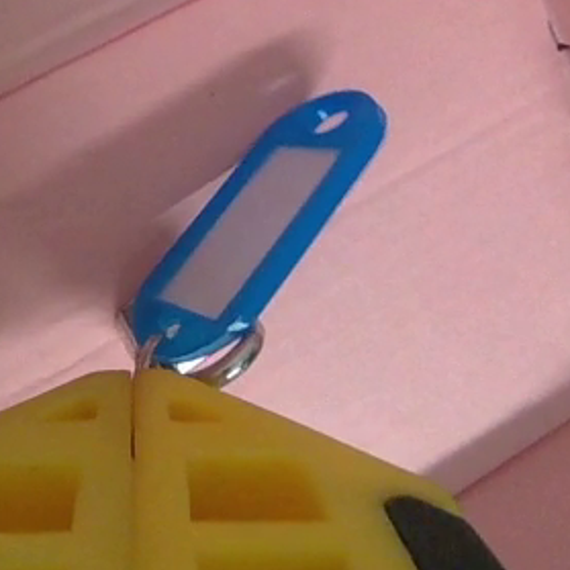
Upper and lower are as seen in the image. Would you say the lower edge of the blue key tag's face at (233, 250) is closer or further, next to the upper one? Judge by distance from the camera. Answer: Closer.
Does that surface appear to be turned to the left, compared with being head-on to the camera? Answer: Yep.
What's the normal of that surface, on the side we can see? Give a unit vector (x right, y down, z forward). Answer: x=-0.55, y=-0.55, z=-0.63
